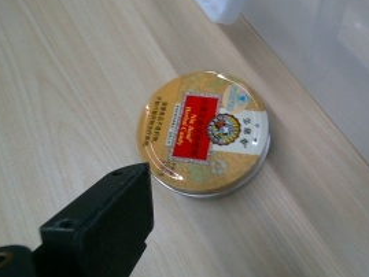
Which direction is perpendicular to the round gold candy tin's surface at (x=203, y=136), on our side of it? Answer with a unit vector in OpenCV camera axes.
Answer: x=-0.23, y=-0.40, z=-0.89
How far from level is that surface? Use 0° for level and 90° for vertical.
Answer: 0°
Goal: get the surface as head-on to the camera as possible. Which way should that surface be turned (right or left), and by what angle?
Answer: turn it 11° right
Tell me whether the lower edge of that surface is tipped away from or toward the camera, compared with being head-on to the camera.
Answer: toward
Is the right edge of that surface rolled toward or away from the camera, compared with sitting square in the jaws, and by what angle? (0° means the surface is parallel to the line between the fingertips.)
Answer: 3° toward
